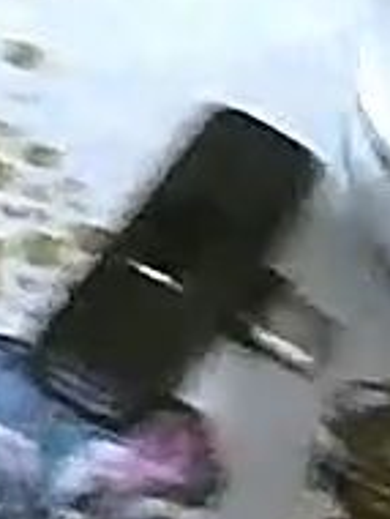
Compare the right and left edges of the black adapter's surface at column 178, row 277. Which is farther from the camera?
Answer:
Right.
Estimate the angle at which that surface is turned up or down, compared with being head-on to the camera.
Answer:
33° up.
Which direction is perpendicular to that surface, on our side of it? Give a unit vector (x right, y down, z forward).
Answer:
(0.24, -0.54, -0.80)
